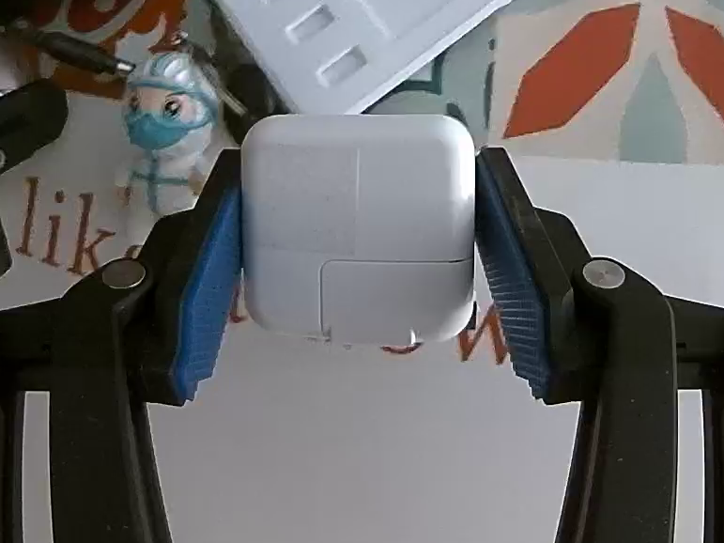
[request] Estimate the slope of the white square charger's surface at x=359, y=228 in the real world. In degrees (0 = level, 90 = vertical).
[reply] 3°.
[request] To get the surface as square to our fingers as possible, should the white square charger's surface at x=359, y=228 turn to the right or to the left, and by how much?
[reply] Turn it 6° to the right.
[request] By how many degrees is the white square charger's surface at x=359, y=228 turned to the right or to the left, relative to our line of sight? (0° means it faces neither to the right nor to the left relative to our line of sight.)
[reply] 5° to the left.
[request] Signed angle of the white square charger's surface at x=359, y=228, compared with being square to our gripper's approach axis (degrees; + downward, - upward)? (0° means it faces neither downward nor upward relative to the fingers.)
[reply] -35
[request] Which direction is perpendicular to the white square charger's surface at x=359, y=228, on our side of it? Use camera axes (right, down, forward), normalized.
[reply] [-0.08, 0.09, -0.99]
